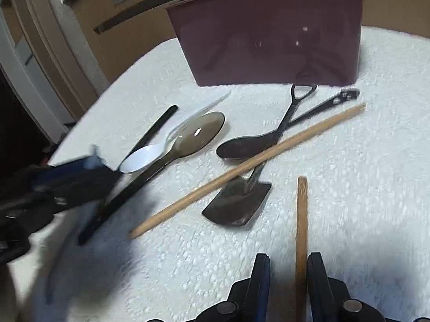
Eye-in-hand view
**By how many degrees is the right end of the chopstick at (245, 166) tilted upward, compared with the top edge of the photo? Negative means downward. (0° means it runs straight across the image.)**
29

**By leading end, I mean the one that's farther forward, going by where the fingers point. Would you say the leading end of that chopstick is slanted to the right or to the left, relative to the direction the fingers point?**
to the right

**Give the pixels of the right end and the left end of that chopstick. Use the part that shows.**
(366, 105) and (130, 237)

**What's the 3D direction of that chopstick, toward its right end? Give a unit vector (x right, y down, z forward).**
x=0.88, y=-0.48, z=0.03

